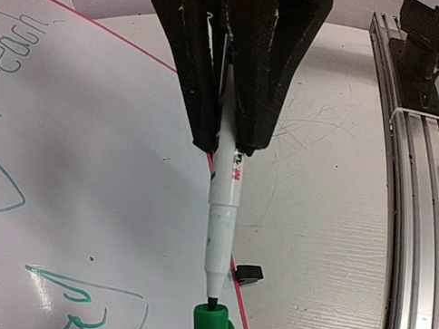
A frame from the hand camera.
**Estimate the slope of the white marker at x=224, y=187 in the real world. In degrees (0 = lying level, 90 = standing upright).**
28°

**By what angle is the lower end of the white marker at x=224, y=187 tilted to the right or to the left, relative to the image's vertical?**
Left by 4°

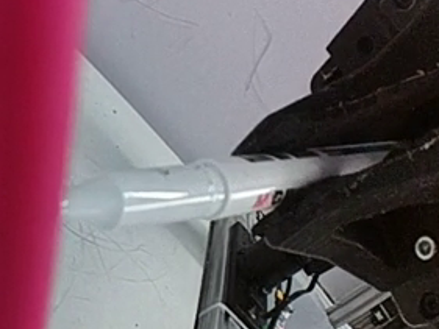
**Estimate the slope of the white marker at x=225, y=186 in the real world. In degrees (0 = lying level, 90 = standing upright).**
25°

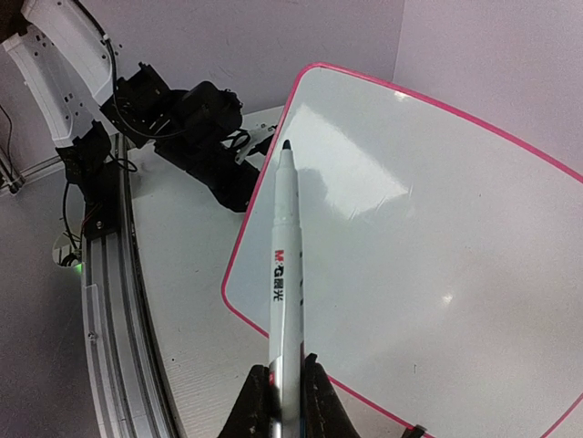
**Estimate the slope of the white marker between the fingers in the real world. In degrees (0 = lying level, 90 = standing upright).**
18°

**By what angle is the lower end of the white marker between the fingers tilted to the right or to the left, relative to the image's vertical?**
Left by 1°

